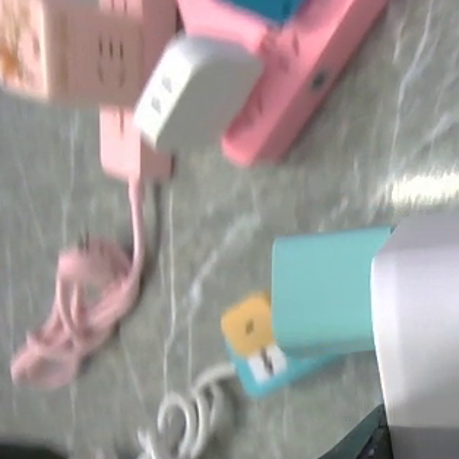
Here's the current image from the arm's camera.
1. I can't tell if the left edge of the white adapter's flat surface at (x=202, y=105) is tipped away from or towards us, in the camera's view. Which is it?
towards
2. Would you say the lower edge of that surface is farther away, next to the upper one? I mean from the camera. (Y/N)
Y
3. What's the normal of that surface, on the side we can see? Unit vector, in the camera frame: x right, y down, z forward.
(0.62, 0.70, -0.35)
